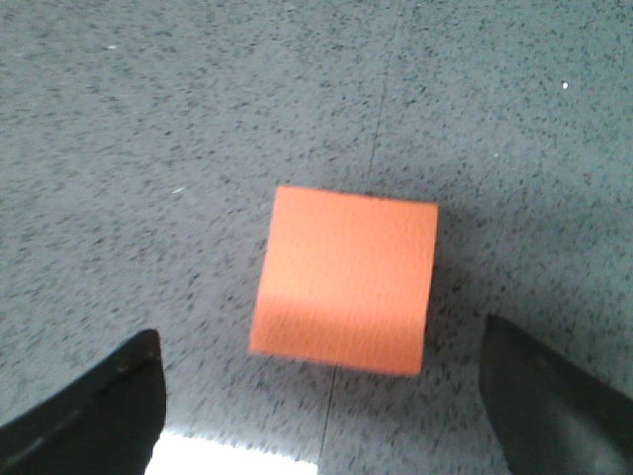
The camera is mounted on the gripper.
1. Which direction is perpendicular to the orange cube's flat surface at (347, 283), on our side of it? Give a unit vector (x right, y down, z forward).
(-0.04, -0.24, -0.97)
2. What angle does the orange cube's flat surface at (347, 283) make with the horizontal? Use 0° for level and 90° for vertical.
1 degree
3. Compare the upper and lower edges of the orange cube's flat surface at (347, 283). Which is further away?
Upper
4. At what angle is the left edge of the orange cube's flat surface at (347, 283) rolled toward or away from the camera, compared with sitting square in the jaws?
2 degrees away
